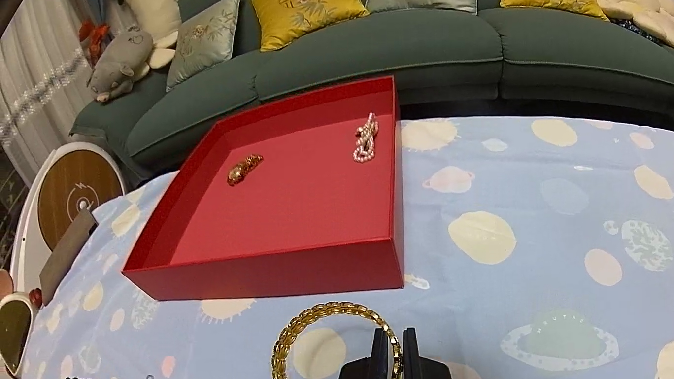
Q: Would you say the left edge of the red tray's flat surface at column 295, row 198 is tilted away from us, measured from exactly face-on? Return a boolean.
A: True
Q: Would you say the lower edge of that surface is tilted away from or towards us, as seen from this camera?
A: Towards us
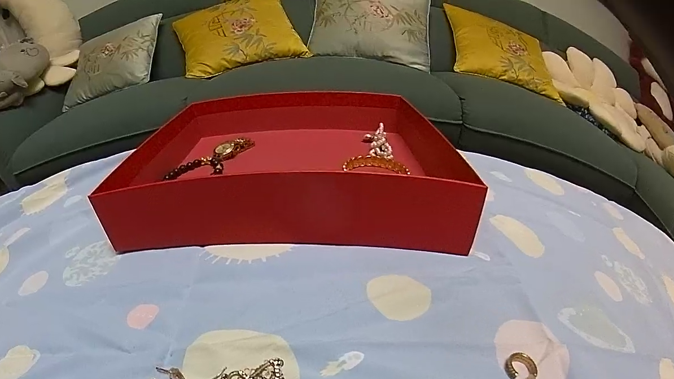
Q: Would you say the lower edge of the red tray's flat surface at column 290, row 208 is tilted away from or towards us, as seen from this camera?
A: Away from us
